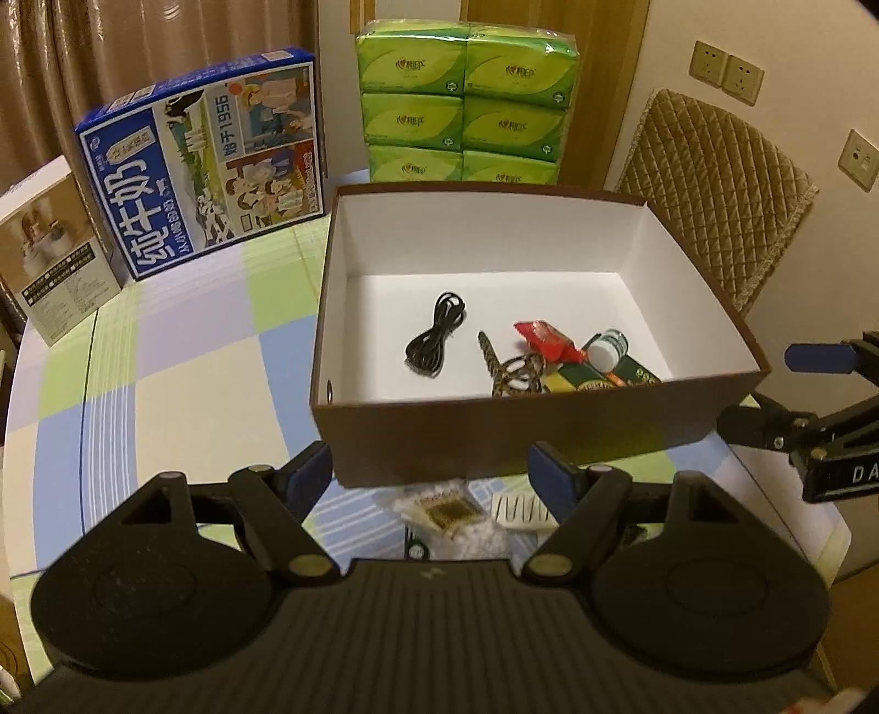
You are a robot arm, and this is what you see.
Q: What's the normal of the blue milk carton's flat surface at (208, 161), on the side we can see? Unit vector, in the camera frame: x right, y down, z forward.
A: x=0.50, y=0.71, z=-0.49
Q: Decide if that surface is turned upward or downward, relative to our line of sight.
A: down
